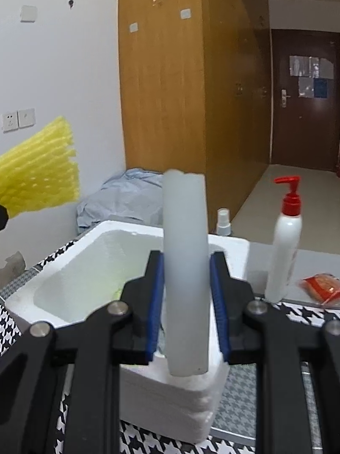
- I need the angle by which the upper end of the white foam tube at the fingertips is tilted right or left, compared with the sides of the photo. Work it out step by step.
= Ends: upper (186, 170); lower (186, 376)
Result: 0 degrees
